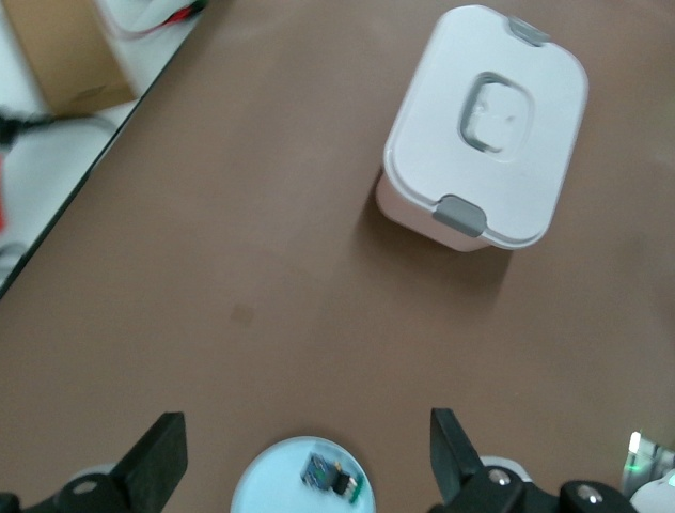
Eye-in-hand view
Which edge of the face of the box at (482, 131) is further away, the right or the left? the right edge
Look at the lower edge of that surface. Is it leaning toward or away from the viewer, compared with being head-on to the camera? toward the viewer
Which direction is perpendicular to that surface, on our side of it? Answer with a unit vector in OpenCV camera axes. x=0.17, y=-0.22, z=-0.96
